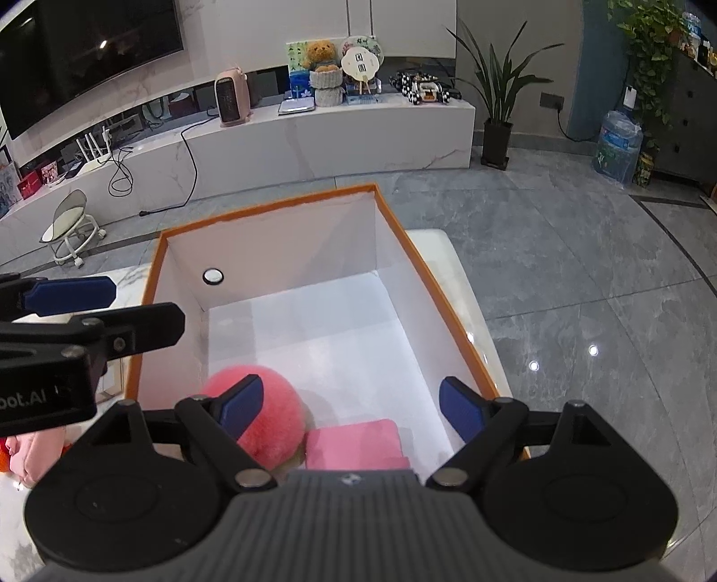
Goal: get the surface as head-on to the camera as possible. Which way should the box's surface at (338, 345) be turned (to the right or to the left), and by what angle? Turn it right by 6 degrees
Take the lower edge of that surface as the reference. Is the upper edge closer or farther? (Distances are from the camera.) Farther
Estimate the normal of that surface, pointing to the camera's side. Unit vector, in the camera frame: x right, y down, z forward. x=-0.04, y=-0.67, z=-0.74
